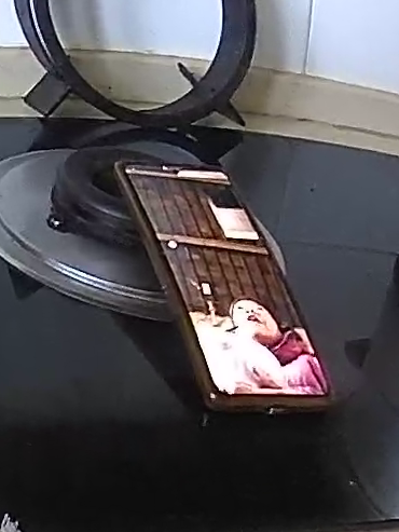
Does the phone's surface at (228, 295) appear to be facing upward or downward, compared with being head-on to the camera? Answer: upward
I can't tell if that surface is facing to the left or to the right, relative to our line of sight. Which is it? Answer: to the right
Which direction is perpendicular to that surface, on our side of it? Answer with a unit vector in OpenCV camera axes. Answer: (0.35, -0.68, -0.64)
